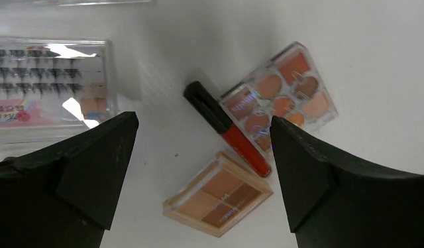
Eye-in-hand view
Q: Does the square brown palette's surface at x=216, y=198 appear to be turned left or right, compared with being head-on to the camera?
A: right
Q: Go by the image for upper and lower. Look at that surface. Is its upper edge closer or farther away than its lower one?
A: closer
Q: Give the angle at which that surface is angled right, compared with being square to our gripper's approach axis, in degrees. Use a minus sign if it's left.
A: 15
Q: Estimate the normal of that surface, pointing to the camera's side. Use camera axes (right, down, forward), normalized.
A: [0.22, 0.55, -0.80]
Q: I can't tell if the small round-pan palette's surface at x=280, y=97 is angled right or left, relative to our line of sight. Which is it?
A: right
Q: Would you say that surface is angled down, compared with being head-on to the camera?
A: yes
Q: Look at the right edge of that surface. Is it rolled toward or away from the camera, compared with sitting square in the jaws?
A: away
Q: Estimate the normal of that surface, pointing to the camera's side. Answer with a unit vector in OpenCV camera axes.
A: [0.26, 0.54, -0.80]
